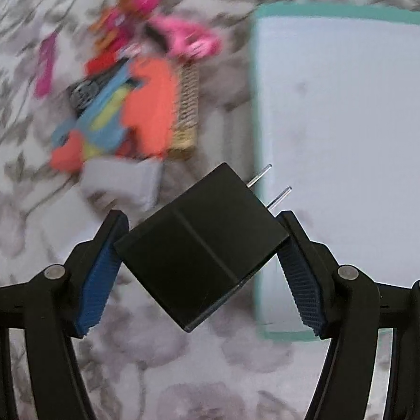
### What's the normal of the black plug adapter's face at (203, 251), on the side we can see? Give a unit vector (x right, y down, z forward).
x=0.12, y=-0.16, z=-0.98

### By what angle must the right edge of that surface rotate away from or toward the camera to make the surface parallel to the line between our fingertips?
turn it toward the camera by 4°

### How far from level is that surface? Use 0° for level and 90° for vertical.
16°

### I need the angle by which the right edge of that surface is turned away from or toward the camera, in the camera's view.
away by 6°

